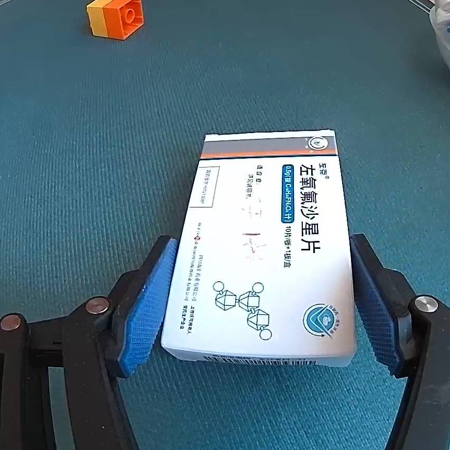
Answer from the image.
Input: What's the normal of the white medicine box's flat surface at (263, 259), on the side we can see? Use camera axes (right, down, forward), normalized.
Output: x=-0.19, y=-0.53, z=-0.82
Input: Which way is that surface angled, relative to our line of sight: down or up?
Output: up
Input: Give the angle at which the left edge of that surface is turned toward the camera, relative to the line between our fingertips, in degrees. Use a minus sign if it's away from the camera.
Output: -6
